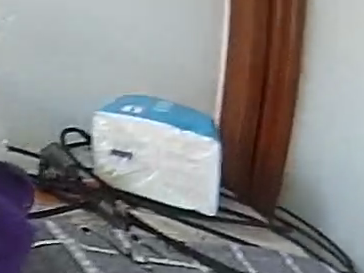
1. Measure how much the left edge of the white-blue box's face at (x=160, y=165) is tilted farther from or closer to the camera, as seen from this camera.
5 deg farther
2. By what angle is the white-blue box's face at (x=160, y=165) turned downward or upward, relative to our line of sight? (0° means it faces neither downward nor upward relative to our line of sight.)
10 deg down
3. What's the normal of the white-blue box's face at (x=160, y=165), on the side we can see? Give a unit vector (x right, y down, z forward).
[-0.05, 0.13, -0.99]
